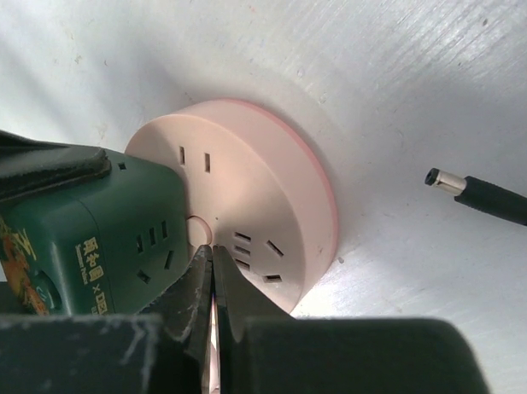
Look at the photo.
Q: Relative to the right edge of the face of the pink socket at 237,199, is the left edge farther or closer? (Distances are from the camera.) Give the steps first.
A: Normal (right, down, forward): x=-0.53, y=0.36, z=-0.77
Result: farther
